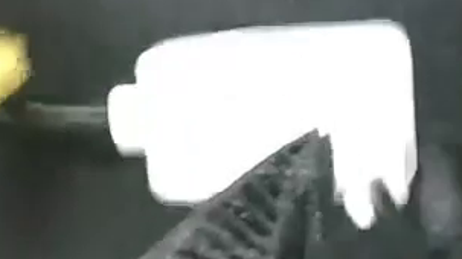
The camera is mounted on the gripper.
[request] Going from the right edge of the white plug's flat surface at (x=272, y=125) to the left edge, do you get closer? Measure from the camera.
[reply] No
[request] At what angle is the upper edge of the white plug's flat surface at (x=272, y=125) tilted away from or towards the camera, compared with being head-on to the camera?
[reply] 6° towards the camera
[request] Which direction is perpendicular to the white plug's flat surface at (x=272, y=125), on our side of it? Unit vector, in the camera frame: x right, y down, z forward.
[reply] x=-0.38, y=0.10, z=-0.92
